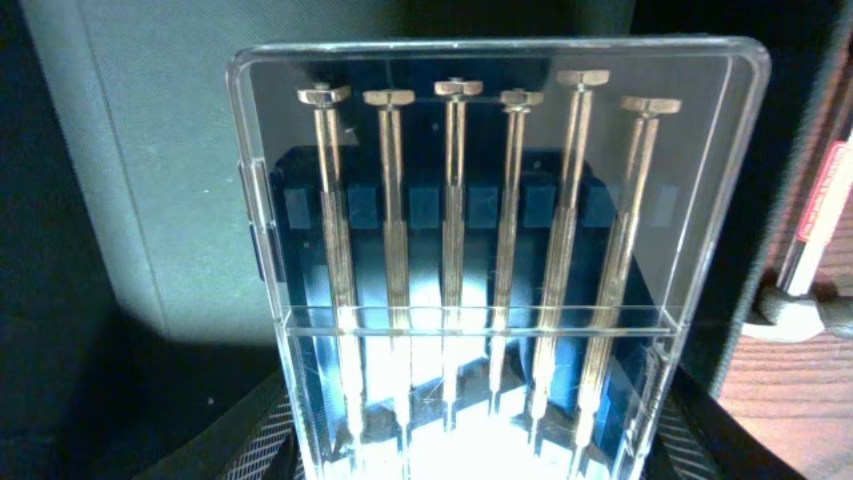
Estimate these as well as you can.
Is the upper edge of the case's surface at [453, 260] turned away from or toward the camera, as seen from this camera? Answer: toward
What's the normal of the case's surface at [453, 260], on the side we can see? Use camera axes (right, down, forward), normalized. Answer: [-0.03, 0.35, -0.94]
